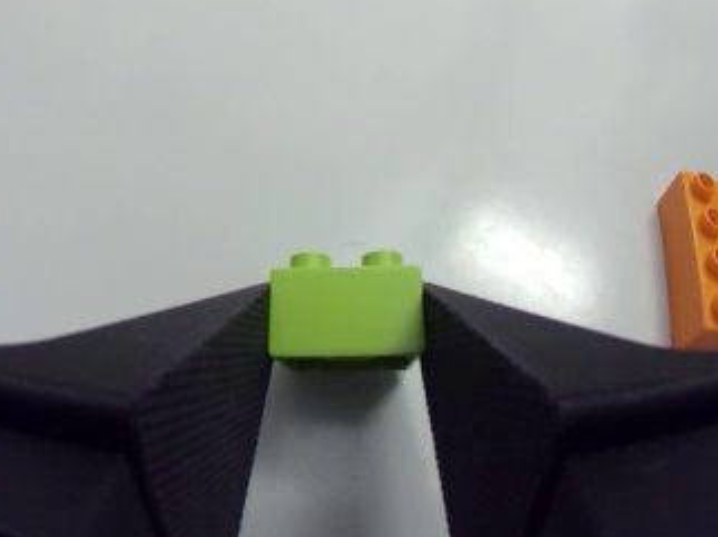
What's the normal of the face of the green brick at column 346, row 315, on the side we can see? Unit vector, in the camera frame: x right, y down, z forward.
(-0.02, -0.21, -0.98)
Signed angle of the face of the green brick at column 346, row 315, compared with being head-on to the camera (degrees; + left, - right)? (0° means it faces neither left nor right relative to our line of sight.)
2
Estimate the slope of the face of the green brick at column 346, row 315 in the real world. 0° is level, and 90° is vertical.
19°
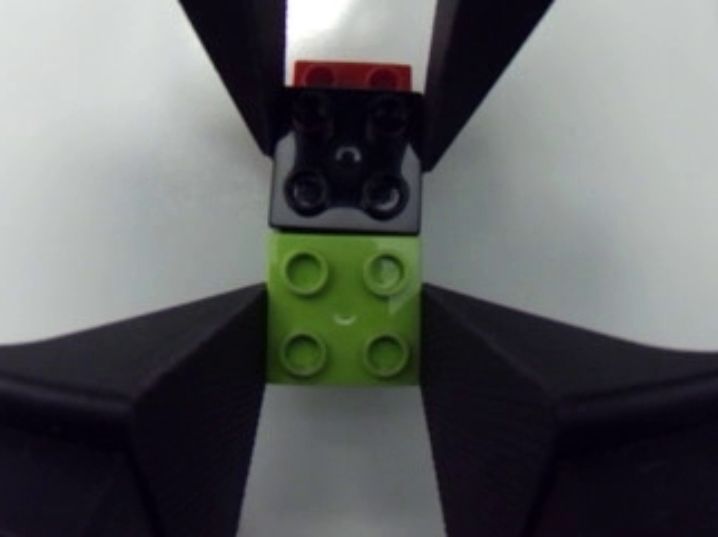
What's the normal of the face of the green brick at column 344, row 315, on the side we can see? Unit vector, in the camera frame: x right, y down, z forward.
(0.10, -0.04, -0.99)
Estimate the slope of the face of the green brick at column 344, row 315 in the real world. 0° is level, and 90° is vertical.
1°
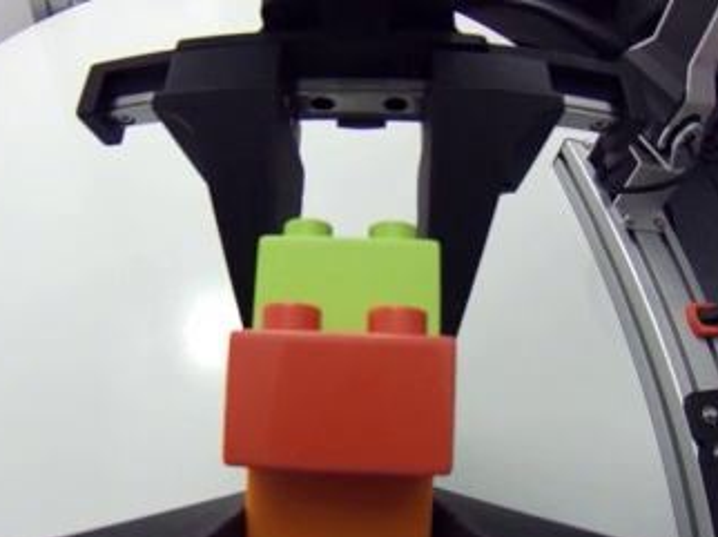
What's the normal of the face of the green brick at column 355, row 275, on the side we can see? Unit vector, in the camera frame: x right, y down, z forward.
(0.01, -0.21, -0.98)
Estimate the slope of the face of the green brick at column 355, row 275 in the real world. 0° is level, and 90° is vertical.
25°
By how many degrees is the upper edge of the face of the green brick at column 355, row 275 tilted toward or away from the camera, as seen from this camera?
12° away
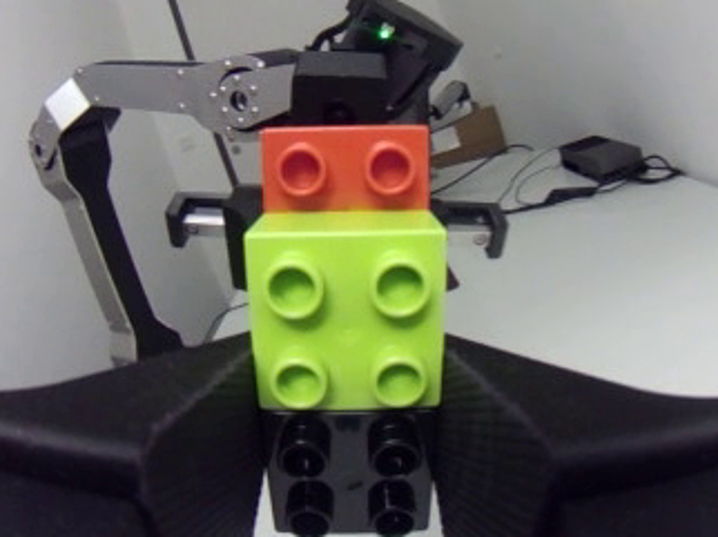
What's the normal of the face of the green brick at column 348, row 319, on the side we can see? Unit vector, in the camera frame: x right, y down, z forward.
(0.03, 0.27, -0.96)
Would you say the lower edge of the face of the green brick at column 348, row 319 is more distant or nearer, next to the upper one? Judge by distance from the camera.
more distant
